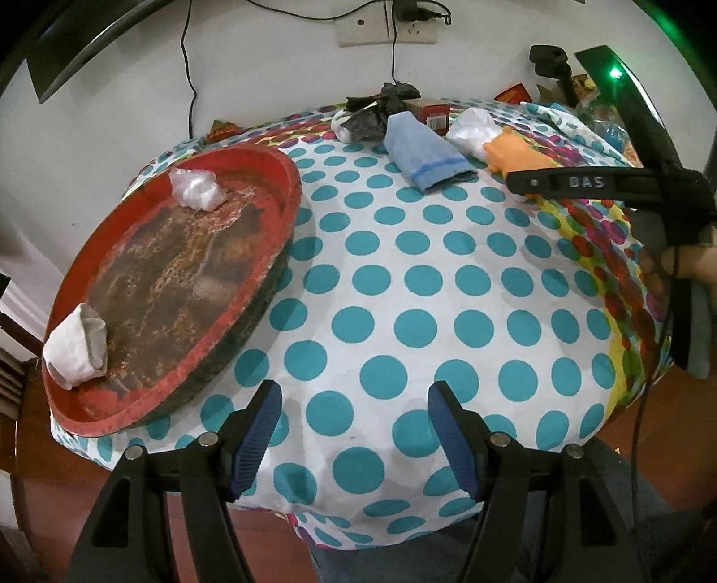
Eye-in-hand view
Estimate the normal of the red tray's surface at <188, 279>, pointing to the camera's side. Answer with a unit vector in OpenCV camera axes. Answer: [-0.10, -0.57, -0.81]
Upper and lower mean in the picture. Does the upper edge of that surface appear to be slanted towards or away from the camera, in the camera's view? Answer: away
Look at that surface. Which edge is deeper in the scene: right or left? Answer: left
